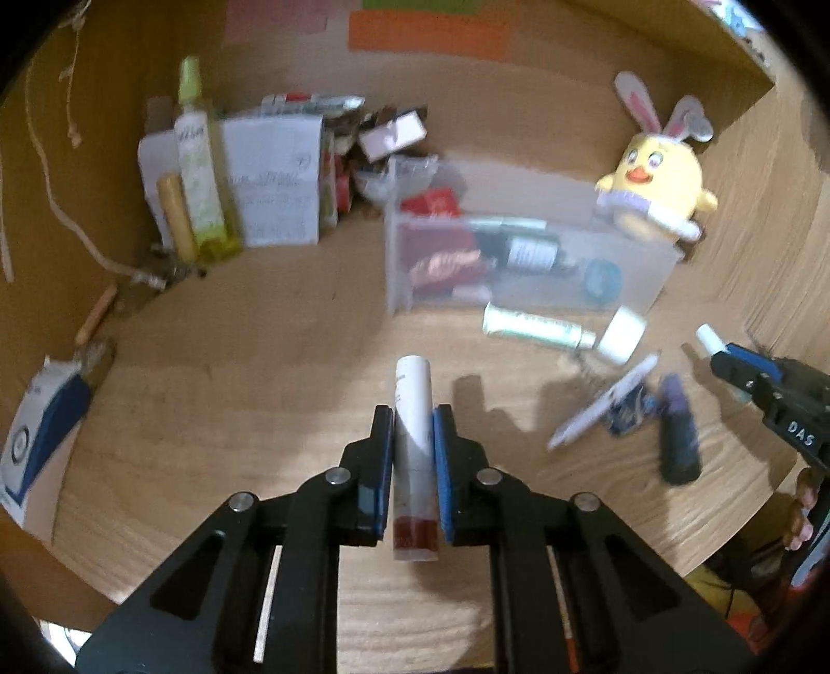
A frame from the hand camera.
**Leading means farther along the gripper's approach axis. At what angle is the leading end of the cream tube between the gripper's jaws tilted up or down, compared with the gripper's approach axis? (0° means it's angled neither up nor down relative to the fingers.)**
up by 31°

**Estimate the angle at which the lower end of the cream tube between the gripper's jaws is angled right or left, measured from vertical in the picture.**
right by 3°

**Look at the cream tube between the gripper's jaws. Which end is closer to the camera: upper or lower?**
lower

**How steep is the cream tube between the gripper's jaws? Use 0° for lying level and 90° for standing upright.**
2°

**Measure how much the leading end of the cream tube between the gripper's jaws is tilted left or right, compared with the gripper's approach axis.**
left by 2°

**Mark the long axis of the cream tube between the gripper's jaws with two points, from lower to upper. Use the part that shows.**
(419, 561) and (410, 355)

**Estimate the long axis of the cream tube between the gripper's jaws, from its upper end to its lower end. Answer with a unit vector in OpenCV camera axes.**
(0.04, 0.73, -0.68)

